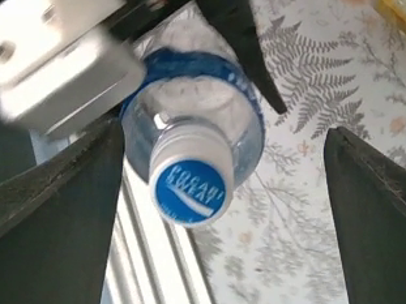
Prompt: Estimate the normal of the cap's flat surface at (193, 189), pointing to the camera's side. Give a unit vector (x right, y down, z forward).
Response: [0.35, 0.15, -0.93]

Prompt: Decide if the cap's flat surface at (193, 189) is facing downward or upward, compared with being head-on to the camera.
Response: down

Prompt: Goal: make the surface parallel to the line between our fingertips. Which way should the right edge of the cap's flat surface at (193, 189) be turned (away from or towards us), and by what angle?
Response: turn it towards us by 23°

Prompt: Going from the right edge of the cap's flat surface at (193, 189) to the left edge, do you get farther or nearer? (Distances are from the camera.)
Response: nearer

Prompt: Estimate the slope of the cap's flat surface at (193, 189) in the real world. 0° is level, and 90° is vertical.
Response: 41°

